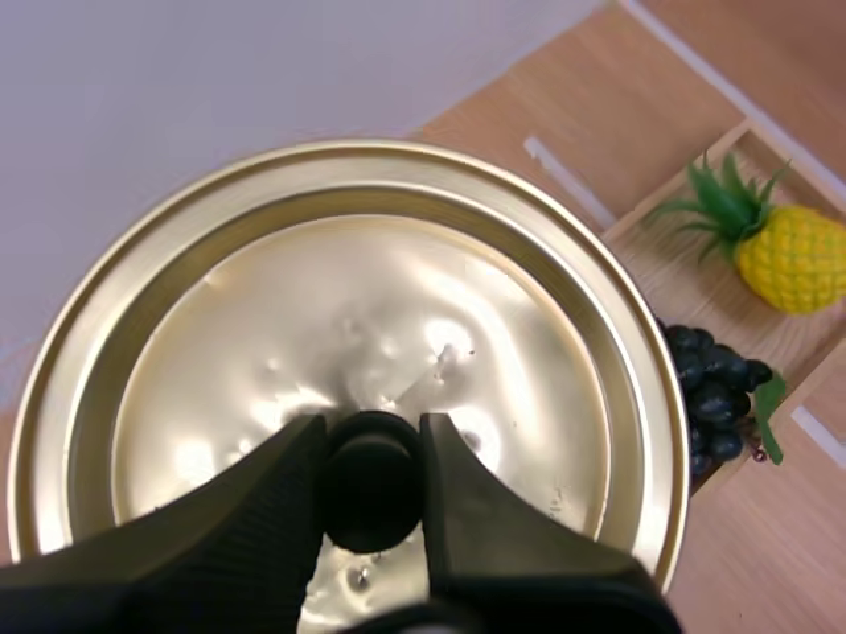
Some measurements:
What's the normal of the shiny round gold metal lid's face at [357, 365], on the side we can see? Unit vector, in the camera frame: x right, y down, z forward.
[0.05, -0.12, -0.99]
